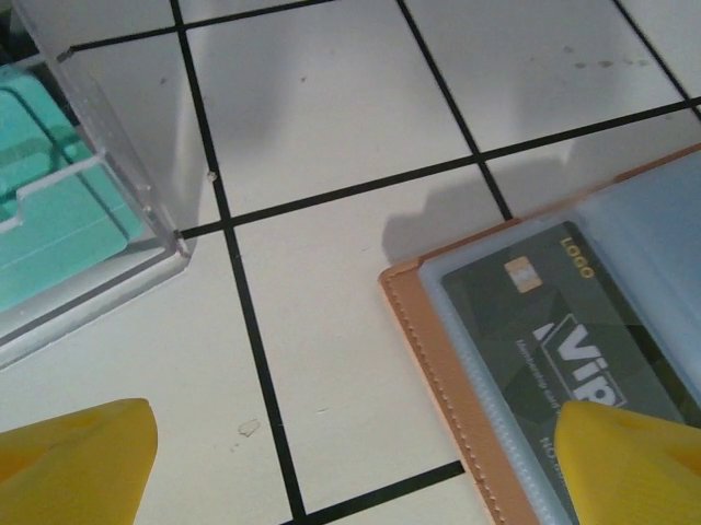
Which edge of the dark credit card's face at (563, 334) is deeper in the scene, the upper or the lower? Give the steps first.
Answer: Normal (right, down, forward): x=0.04, y=-0.38, z=-0.92
Result: The upper edge.
